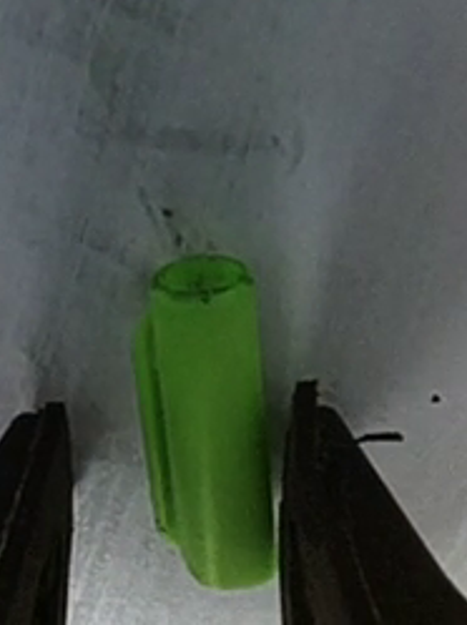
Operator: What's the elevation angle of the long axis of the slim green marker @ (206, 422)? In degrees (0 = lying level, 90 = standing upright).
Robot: 1°
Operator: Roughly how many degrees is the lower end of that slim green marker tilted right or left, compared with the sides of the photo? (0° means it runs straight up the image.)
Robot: right by 5°
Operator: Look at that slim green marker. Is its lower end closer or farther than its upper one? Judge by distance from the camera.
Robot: farther
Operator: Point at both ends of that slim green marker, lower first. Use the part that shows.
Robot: (220, 589) and (193, 256)
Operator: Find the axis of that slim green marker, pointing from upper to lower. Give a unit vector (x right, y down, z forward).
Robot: (0.06, 0.89, 0.46)
